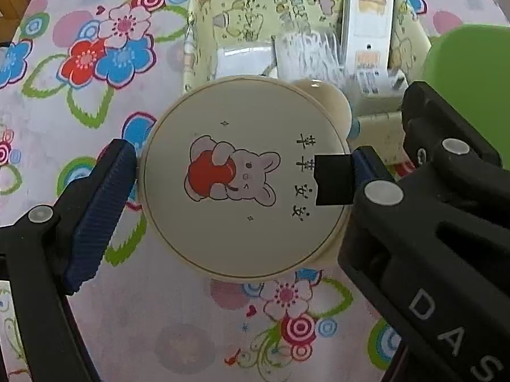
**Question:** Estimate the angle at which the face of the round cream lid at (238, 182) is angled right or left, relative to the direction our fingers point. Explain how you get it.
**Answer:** Normal (right, down, forward): x=-0.02, y=-0.07, z=-1.00
Fingers: x=-0.05, y=-0.61, z=0.79
Result: Left by 6°

